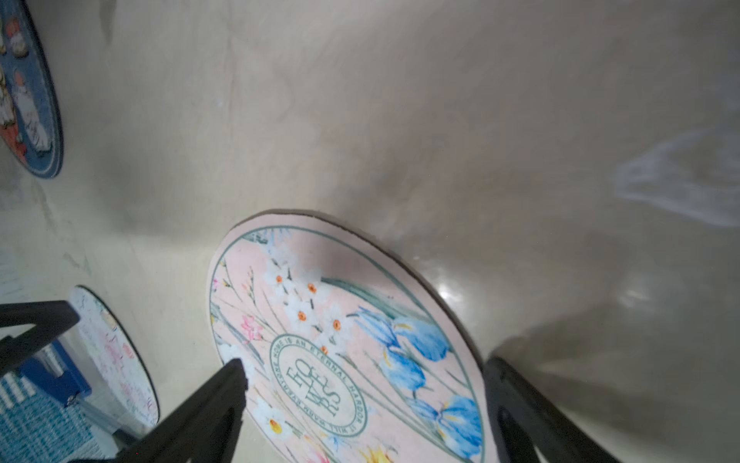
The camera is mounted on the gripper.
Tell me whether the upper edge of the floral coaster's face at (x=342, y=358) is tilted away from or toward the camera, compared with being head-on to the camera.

toward

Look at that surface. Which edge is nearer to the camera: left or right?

right

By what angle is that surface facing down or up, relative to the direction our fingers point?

6 deg up

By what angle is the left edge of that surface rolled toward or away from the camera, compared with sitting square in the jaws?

26 deg away

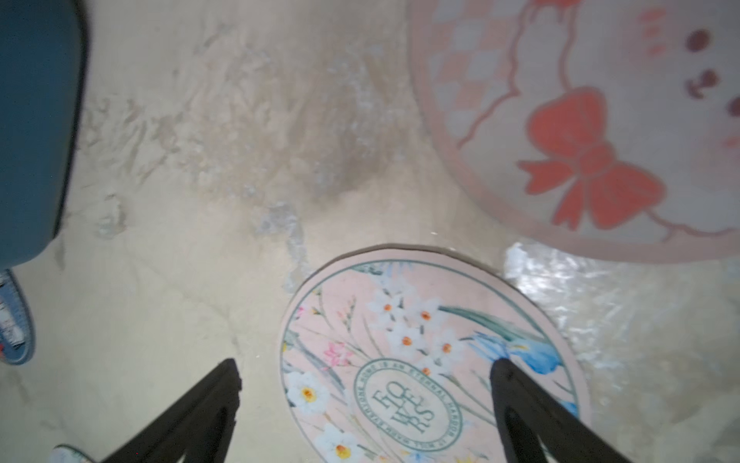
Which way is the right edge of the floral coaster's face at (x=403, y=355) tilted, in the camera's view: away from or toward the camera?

toward

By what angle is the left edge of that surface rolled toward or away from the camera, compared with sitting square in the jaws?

17 deg away

